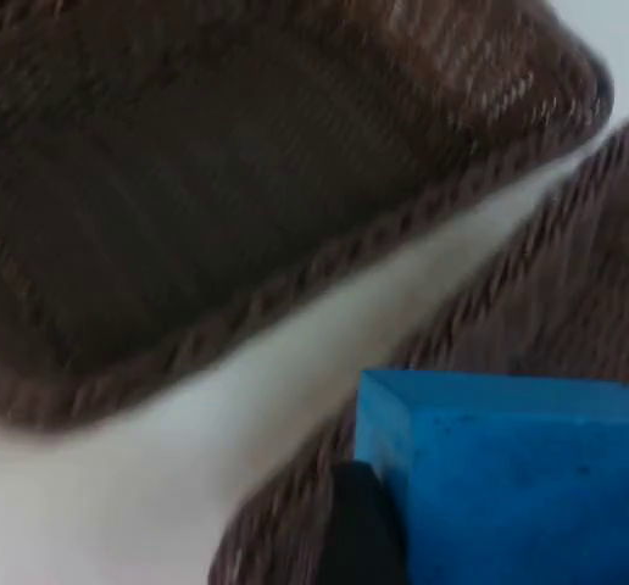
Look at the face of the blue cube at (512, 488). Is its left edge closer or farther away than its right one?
Closer.
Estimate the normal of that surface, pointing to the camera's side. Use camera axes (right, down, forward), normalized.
x=0.20, y=0.06, z=-0.98
